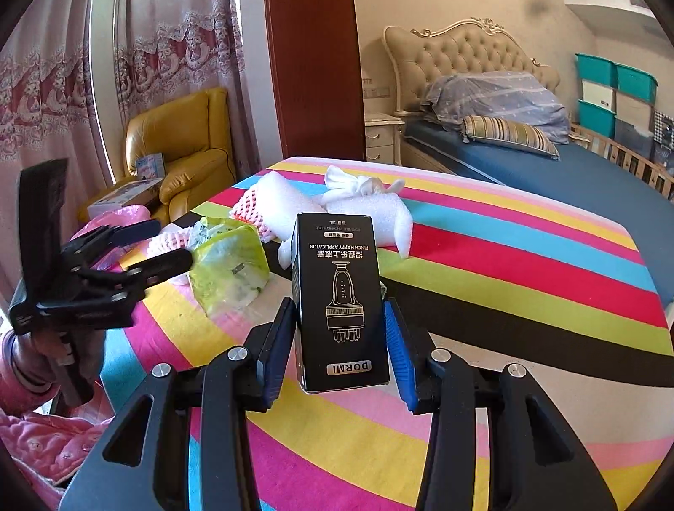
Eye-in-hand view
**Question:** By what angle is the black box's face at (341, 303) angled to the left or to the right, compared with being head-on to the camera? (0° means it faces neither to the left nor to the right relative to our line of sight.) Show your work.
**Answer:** Normal (right, down, forward): x=0.19, y=-0.41, z=-0.89
Result: Right by 13°

